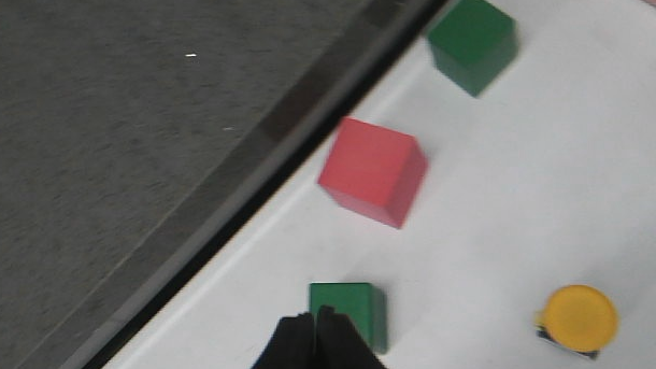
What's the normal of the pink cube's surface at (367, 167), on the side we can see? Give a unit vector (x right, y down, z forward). x=-0.35, y=-0.31, z=-0.88
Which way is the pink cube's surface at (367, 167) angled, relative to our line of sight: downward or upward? up
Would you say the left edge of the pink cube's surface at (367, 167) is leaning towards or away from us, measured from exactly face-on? away
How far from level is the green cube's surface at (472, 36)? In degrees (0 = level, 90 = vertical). 3°
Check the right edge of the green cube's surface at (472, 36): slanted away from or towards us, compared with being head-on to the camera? towards
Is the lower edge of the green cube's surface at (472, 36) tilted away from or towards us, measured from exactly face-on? towards
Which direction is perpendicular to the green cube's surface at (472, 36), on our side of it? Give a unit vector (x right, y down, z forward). x=-0.35, y=-0.28, z=-0.89
